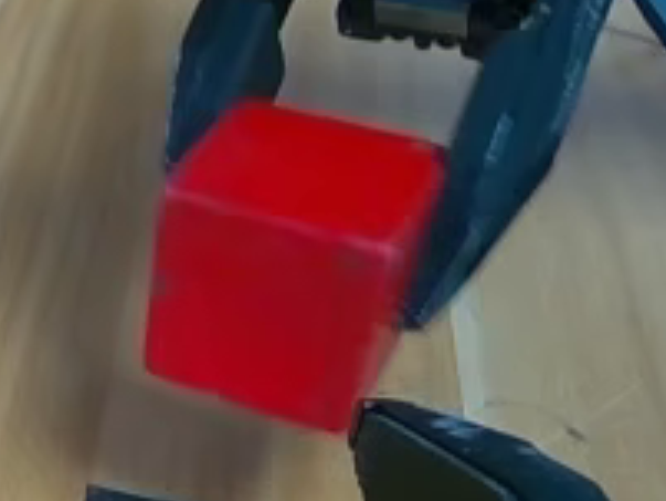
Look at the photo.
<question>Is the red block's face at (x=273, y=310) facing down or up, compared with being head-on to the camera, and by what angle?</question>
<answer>Down by 30 degrees.</answer>
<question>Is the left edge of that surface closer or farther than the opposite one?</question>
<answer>Farther.</answer>
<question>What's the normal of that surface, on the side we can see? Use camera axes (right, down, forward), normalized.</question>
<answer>[-0.26, 0.44, -0.86]</answer>
